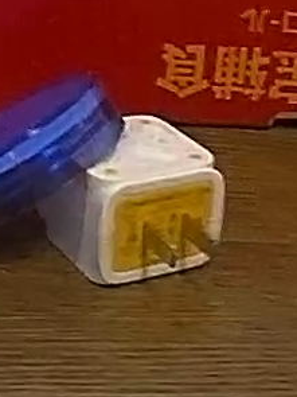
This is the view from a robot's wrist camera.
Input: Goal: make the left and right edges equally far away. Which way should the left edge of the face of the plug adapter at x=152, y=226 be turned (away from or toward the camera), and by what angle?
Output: turn it 34 deg away from the camera
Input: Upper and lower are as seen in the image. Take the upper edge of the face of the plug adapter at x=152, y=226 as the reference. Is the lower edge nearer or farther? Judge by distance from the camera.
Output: farther
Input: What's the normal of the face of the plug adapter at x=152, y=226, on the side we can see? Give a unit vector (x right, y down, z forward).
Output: x=0.51, y=0.40, z=-0.77
